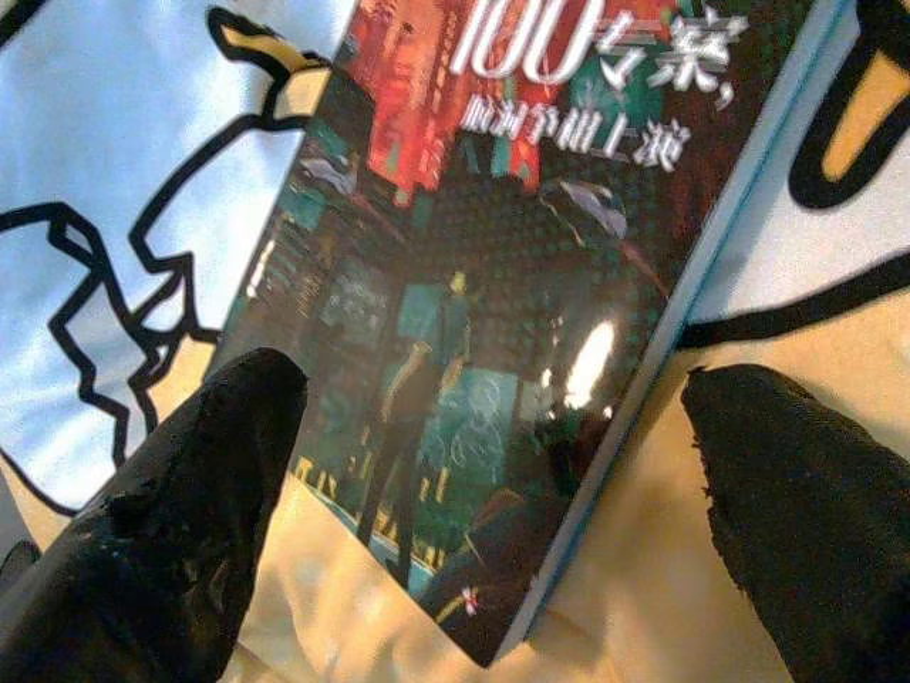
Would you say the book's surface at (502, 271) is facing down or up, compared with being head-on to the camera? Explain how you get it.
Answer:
Normal (right, down, forward): x=-0.64, y=-0.13, z=-0.76
Result: up
